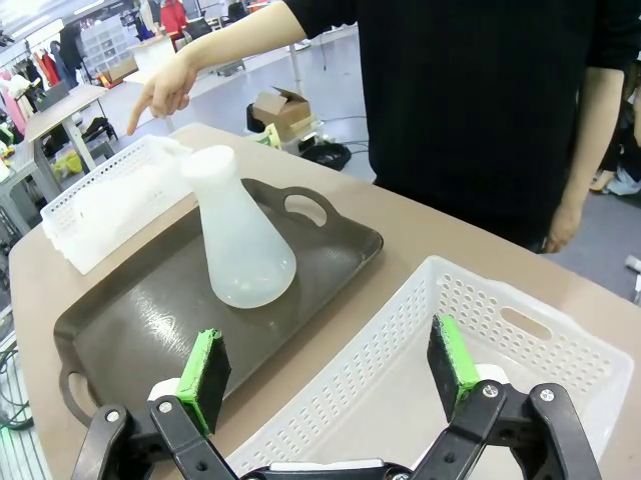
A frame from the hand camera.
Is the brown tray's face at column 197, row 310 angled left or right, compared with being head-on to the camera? Left.
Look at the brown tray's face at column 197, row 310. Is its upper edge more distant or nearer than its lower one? More distant.
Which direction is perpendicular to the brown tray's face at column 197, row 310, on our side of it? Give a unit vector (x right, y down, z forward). x=-0.17, y=-0.72, z=-0.67
